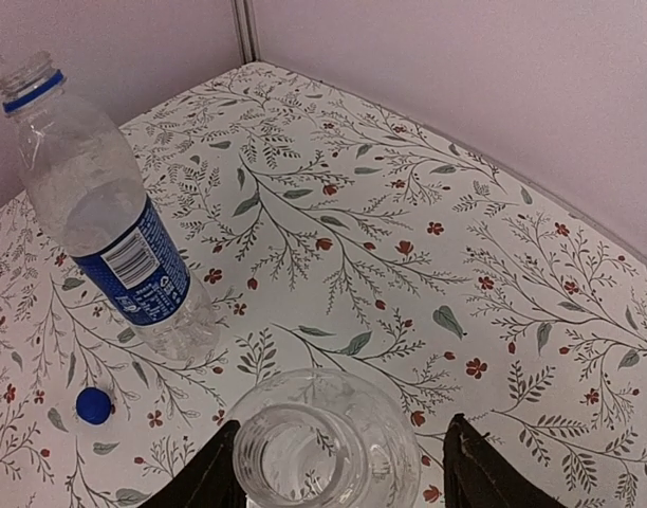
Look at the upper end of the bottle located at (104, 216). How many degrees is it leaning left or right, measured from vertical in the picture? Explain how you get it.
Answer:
Ends: upper (25, 60); lower (205, 355)
Result: left by 31°
